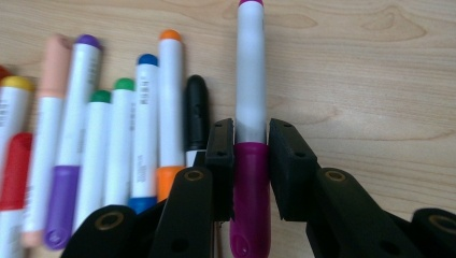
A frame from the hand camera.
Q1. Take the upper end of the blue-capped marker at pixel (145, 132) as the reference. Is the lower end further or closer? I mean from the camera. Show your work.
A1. Ends: lower (143, 212); upper (148, 54)
Axis, upper to lower (right, down, forward): x=0.04, y=0.98, z=-0.20
Result: Closer.

